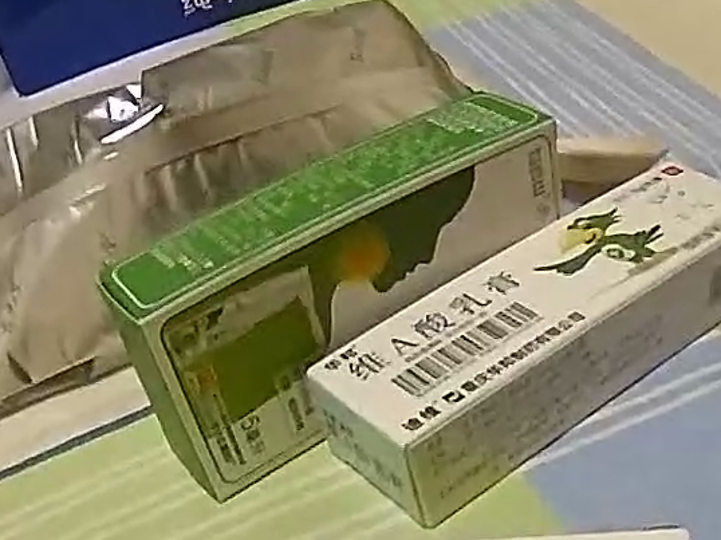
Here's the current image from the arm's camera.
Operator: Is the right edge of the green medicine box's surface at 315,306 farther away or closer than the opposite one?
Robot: farther away
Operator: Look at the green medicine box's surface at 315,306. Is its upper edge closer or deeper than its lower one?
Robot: closer
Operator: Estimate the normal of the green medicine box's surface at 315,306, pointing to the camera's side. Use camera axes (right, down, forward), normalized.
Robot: [0.51, 0.32, -0.80]
